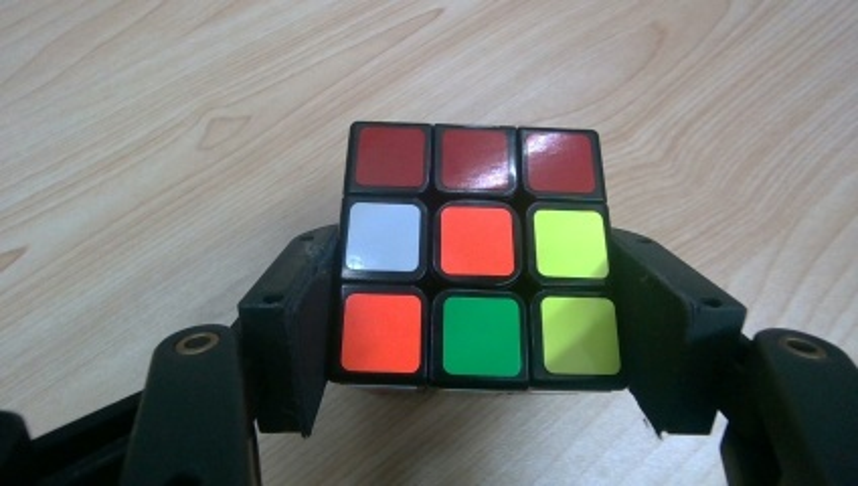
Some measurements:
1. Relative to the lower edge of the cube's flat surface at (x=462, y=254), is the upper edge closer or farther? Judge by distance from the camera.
farther
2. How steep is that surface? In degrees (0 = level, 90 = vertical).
2°
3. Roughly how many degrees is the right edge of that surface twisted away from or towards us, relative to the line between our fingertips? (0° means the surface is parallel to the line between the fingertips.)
1° away
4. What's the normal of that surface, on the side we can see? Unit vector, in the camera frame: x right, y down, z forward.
(0.01, -0.33, -0.94)
